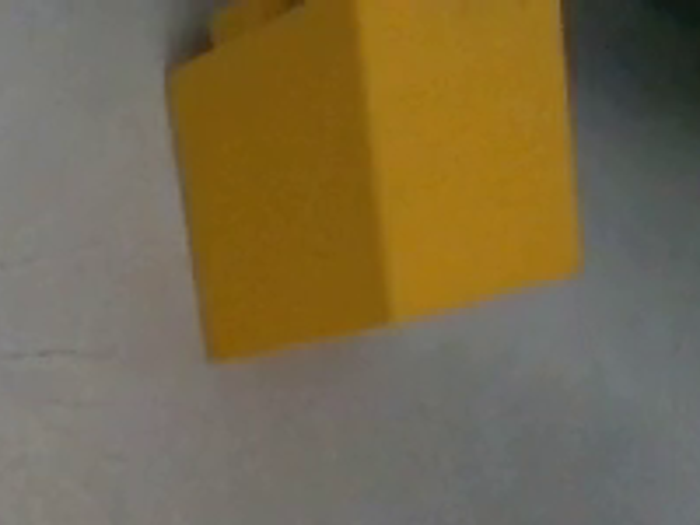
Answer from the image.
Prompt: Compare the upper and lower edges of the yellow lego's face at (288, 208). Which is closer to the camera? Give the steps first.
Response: Normal (right, down, forward): (-0.67, 0.12, -0.73)
Result: The upper edge

